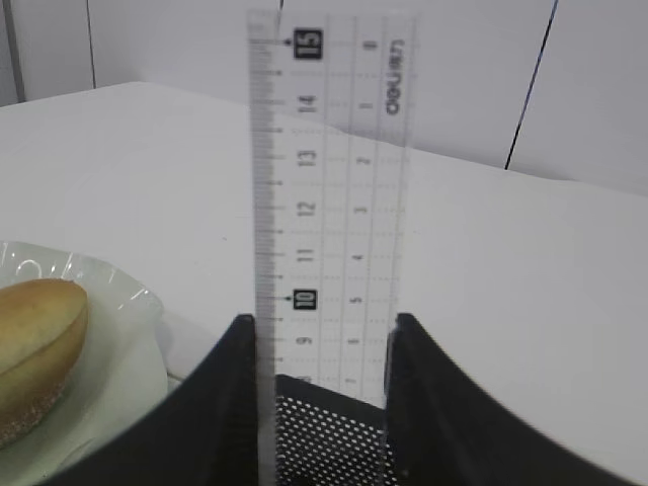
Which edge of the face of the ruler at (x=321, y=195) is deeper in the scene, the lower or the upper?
The lower edge
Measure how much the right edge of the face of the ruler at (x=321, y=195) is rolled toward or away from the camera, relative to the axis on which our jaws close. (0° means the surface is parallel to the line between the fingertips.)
Toward the camera by 2 degrees
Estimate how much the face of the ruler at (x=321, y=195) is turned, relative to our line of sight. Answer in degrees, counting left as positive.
1
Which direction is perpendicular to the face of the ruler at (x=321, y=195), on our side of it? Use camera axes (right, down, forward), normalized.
[0.00, 0.38, -0.93]
